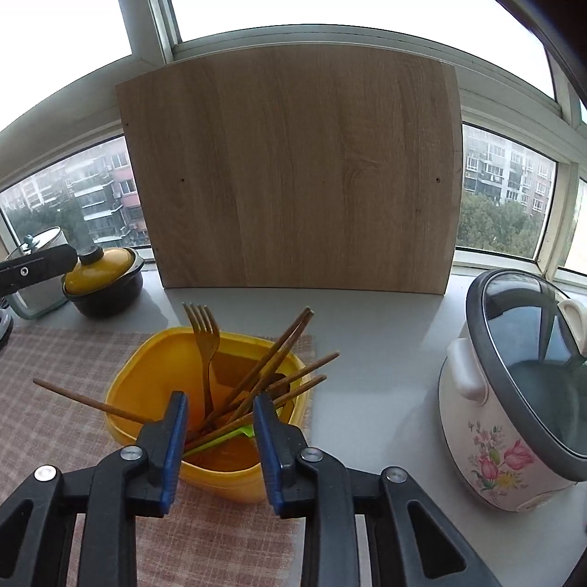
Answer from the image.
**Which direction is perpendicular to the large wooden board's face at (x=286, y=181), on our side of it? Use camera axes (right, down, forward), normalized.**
x=-0.05, y=0.51, z=-0.86

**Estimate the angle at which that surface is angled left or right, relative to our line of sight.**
3 degrees left.

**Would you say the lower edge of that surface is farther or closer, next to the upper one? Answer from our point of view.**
Farther.

